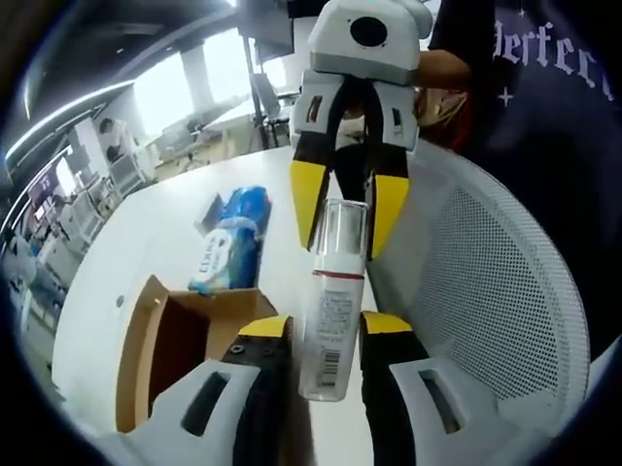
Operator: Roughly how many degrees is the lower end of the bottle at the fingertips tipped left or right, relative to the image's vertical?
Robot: Left by 7°.
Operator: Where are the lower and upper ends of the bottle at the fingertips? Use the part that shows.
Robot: (322, 401) and (345, 200)
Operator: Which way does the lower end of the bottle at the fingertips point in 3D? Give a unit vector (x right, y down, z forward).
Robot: [-0.12, 0.98, -0.18]
